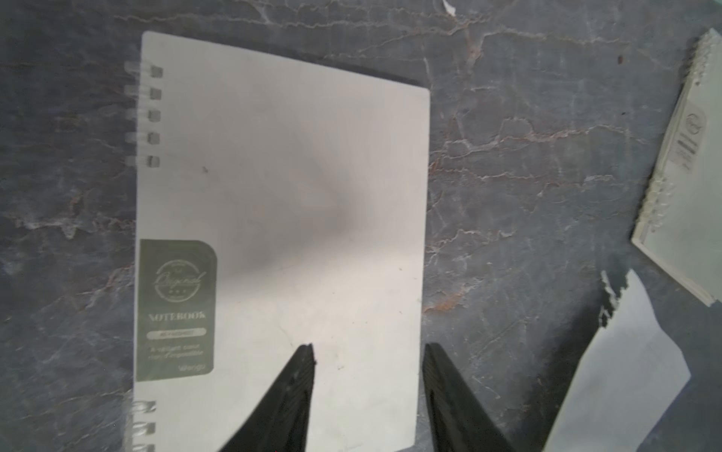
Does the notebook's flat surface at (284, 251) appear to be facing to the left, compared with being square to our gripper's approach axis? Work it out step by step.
Normal (right, down, forward): (0.26, 0.07, -0.96)
Fingers: (0.01, -0.47, 0.88)
Result: no
